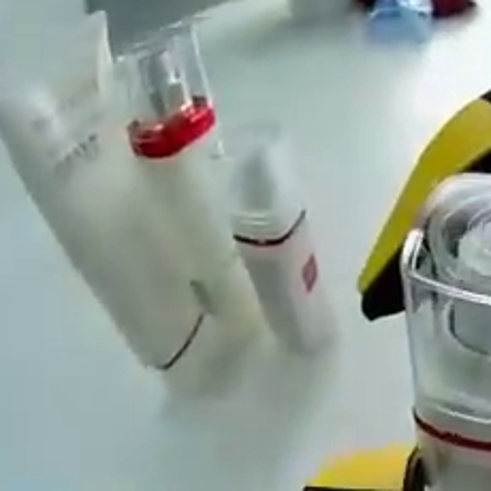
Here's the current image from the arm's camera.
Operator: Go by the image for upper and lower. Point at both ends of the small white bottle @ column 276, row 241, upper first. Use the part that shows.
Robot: column 250, row 128 and column 311, row 351
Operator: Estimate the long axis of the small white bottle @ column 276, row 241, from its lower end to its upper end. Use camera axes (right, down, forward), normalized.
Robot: [-0.27, -0.80, -0.53]
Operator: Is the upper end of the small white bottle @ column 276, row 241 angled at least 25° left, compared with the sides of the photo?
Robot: No
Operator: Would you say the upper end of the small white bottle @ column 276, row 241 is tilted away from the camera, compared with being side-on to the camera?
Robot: No
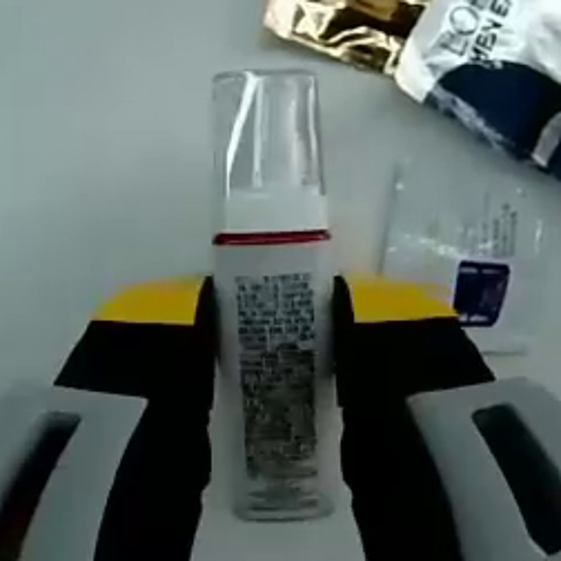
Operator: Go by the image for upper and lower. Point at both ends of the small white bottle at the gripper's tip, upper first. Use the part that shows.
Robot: column 257, row 70 and column 287, row 519
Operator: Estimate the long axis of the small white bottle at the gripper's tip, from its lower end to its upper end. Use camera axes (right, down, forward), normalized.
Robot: [-0.07, -0.99, -0.13]
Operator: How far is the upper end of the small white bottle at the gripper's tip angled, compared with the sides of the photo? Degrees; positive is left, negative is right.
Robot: 4
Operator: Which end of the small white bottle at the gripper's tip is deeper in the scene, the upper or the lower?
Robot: Lower
